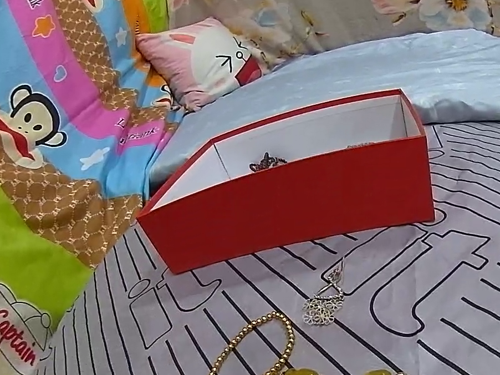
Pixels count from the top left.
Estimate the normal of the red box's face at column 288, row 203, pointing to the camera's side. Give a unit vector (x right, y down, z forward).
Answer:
[-0.24, 0.48, -0.84]
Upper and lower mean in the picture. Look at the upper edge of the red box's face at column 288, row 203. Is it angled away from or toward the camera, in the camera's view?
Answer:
toward the camera
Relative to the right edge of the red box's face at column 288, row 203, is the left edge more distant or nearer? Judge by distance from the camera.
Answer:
more distant
